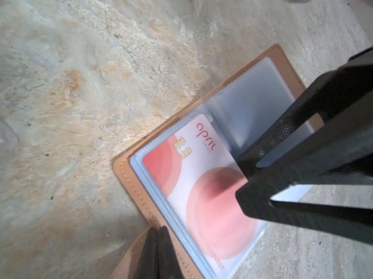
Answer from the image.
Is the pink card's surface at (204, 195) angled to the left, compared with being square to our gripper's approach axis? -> nope
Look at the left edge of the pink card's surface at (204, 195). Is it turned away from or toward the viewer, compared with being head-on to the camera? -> toward
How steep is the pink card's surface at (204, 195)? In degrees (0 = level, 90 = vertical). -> 5 degrees
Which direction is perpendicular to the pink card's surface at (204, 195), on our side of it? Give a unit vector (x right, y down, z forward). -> (0.48, -0.19, -0.86)
